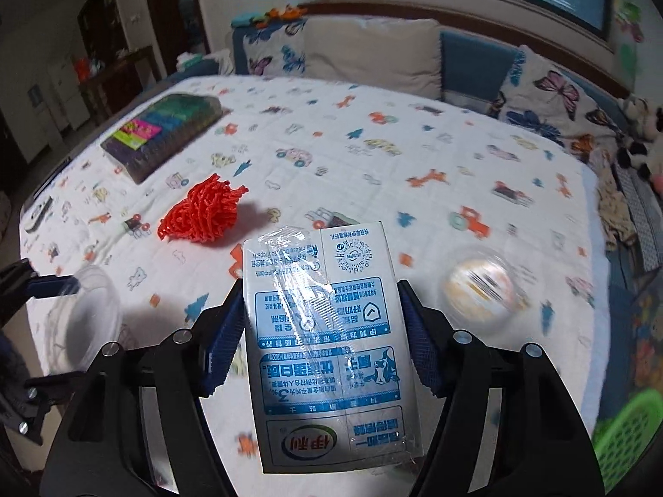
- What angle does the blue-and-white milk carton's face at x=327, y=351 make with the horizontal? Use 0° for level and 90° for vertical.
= 8 degrees
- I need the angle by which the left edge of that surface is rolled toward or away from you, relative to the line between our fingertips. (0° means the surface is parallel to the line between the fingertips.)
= 4 degrees away
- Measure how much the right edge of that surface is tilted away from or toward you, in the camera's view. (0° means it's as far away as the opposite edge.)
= 3 degrees toward
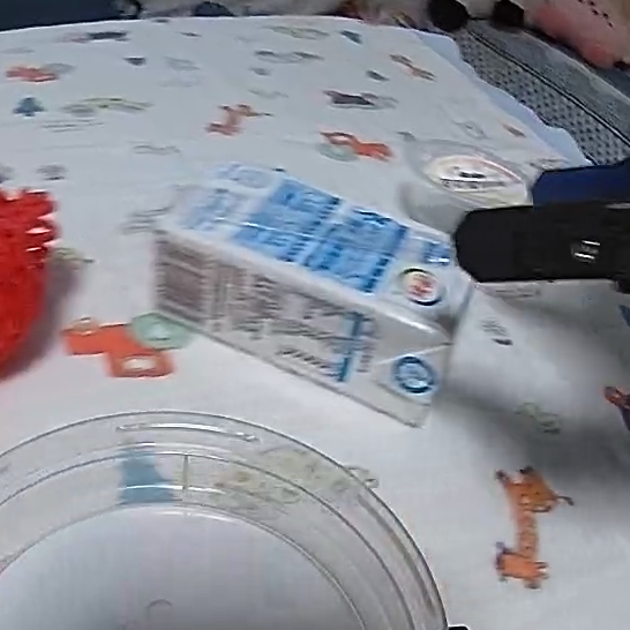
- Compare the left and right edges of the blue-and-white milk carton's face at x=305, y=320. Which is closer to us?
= Right
